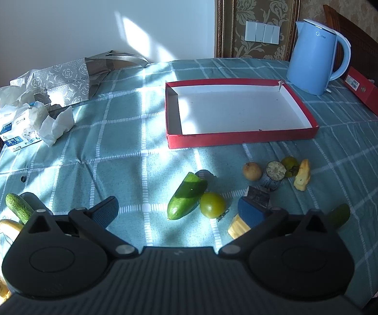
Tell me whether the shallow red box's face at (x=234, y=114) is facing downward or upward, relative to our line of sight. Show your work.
Normal (right, down, forward): x=-0.01, y=-0.60, z=-0.80
Result: Up
